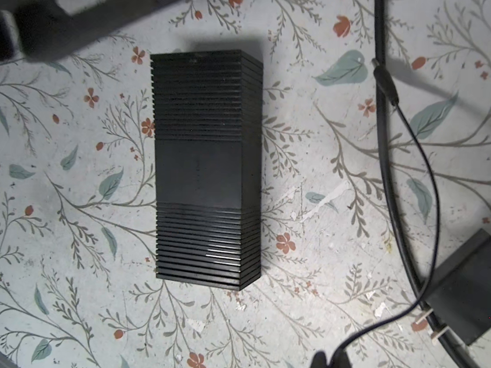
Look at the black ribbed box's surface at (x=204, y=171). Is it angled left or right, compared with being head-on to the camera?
Left
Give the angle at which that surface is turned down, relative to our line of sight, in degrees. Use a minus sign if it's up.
2
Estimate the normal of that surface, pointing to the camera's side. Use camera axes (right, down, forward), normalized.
(-0.50, 0.06, -0.87)
